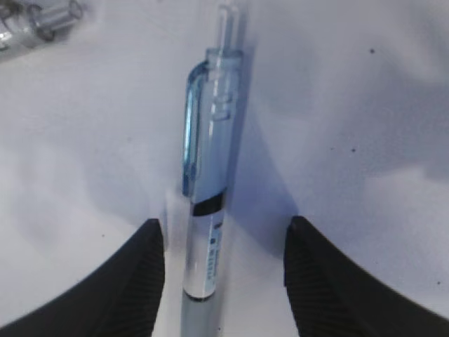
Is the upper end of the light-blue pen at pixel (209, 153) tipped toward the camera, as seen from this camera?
yes
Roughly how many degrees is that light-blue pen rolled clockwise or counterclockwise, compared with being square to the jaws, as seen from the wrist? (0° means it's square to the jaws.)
5° clockwise
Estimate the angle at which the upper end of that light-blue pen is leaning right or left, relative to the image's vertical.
5° right
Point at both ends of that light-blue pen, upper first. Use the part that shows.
(222, 5) and (196, 300)
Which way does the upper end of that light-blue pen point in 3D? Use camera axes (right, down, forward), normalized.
[0.10, -0.95, -0.30]
